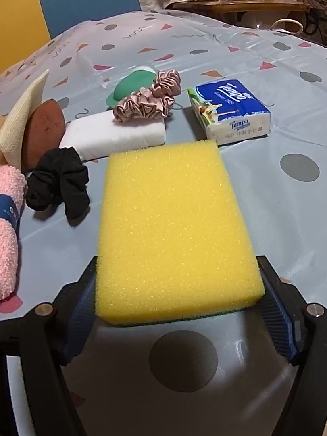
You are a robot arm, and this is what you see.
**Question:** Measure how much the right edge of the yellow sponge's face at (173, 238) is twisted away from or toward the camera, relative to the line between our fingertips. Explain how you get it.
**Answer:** Normal (right, down, forward): [-0.13, -0.58, -0.80]
Line between the fingertips: [1.00, 0.01, -0.06]
Result: toward the camera by 5 degrees

